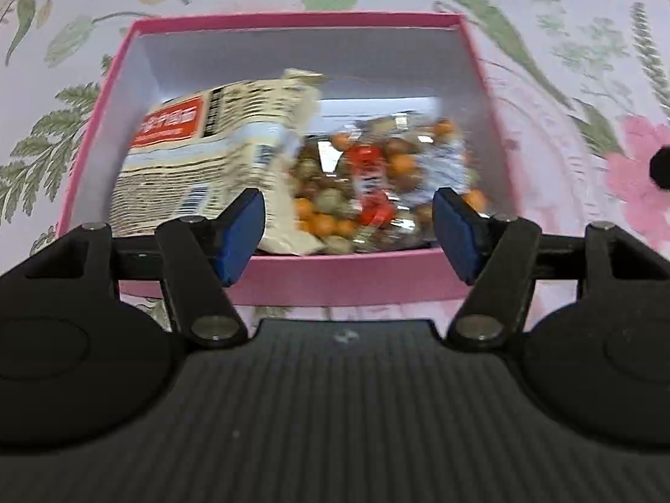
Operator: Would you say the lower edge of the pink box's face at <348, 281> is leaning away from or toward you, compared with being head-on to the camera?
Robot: Away.
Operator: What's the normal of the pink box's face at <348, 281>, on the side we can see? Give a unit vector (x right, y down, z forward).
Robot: [0.02, 0.93, -0.36]
